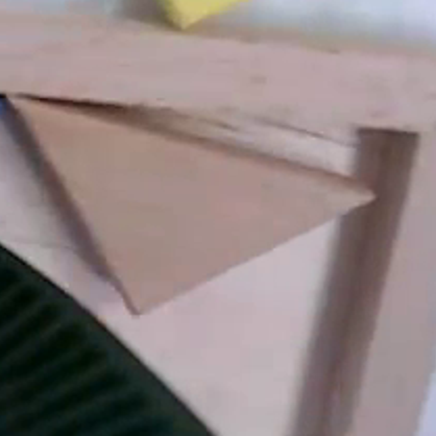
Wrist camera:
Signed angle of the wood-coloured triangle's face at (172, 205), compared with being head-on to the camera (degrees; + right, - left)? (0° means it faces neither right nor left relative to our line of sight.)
17
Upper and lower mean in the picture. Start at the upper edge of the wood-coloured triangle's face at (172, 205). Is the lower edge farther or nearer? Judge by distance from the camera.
Farther.
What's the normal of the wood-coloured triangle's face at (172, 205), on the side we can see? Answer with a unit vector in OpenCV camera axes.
(0.30, 0.45, -0.84)
